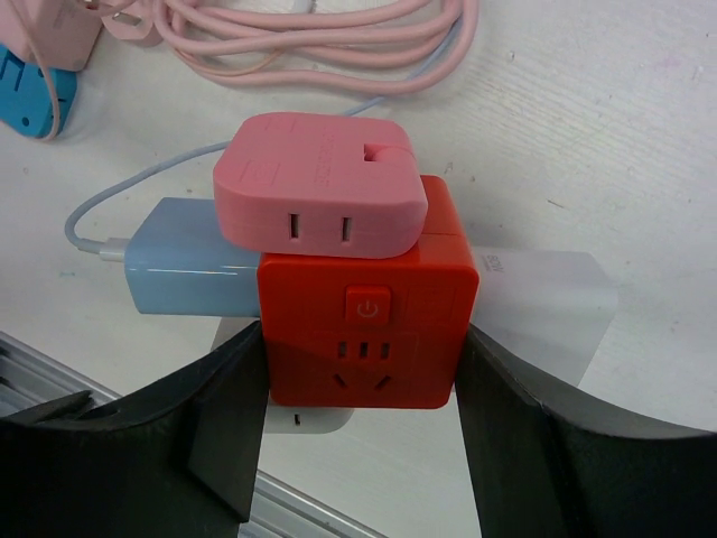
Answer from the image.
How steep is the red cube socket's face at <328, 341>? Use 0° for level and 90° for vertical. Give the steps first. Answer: Normal (right, down, forward): [0.00, 0.56, -0.83]
Up: [-0.24, 0.26, -0.94]
Result: 23 degrees
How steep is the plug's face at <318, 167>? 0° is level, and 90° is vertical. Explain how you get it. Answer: Normal (right, down, forward): [0.08, -0.77, -0.63]
Up: [-0.24, 0.26, -0.94]
Result: 69 degrees
